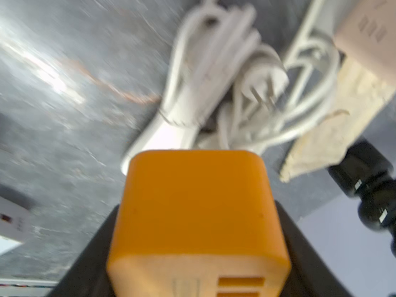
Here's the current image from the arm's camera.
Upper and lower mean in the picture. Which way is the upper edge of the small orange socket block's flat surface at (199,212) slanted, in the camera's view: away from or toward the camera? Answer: Away
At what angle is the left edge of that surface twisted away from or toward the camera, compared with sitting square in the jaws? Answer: 1 degree toward
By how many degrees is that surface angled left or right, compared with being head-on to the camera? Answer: 3 degrees right
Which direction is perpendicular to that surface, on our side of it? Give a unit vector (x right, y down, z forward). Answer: (0.05, -0.56, -0.83)
